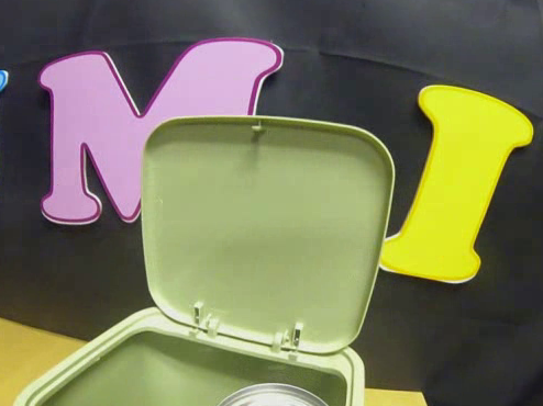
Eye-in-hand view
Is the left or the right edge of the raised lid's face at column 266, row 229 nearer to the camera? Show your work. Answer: Normal (right, down, forward): [-0.31, 0.18, -0.93]
Result: the right edge
